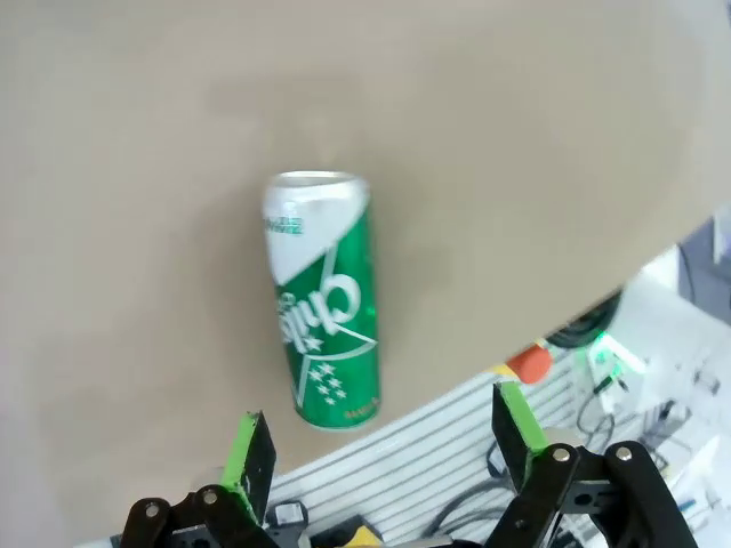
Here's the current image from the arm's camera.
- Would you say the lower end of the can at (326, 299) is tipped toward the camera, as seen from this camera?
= no
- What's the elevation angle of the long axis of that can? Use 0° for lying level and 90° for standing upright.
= 0 deg
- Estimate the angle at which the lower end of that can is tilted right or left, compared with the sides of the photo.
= right by 7 deg
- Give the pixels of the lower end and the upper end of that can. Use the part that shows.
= (344, 428) and (310, 169)
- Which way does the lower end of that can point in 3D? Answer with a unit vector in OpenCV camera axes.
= (0.08, 0.94, 0.34)
